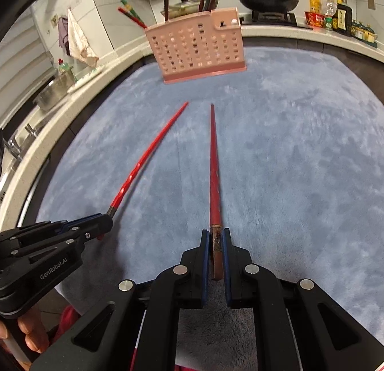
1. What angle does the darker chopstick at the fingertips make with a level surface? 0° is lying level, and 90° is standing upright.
11 degrees
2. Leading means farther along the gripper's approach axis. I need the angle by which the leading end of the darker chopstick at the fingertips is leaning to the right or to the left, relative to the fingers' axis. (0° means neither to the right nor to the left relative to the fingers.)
left by 2 degrees
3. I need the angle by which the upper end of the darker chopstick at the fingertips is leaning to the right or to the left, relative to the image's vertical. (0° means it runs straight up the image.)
left by 2 degrees
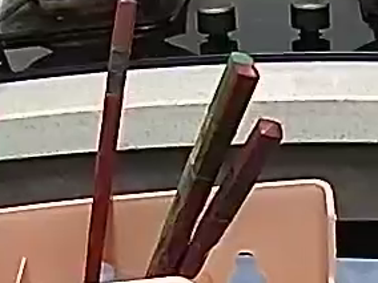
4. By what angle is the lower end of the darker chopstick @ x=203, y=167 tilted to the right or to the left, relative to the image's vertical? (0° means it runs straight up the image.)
left by 22 degrees
